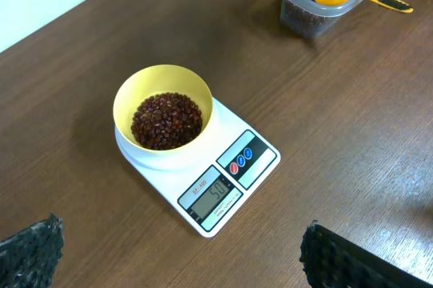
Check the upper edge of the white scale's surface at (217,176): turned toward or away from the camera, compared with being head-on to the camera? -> Away
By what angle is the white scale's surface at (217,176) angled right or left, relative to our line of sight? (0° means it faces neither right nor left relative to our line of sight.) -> Right by 10°
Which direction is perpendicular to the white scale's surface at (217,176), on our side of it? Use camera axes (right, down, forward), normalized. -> (0.16, -0.34, -0.93)
